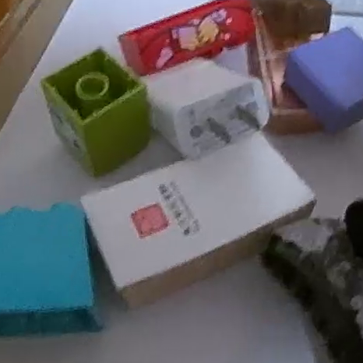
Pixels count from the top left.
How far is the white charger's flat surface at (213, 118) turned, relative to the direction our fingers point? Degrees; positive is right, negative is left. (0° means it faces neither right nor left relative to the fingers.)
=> 22
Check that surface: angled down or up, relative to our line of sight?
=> down
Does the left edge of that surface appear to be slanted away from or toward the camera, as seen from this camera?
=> toward
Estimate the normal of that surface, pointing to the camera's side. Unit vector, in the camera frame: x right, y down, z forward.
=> [0.38, 0.38, -0.84]
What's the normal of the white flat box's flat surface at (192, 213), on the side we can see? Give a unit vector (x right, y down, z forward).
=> [-0.03, -0.54, -0.84]
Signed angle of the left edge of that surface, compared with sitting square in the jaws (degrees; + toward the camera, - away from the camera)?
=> -2
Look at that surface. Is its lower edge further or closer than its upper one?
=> closer
